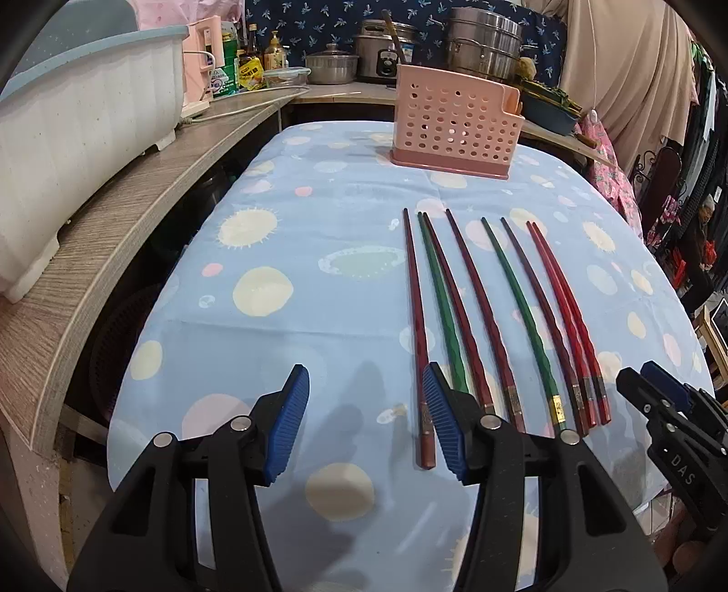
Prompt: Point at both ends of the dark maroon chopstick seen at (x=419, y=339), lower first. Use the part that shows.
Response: (x=425, y=469) and (x=405, y=208)

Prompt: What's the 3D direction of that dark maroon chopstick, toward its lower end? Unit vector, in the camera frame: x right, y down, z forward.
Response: [-0.04, 0.77, -0.64]

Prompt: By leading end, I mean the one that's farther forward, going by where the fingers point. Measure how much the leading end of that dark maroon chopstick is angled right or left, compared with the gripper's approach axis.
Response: 3 deg right

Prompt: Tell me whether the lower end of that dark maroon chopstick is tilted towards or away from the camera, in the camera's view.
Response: towards

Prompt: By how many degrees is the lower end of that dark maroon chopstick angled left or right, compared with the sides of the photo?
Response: 5 deg right

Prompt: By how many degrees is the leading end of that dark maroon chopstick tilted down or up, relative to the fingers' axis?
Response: 35 deg up

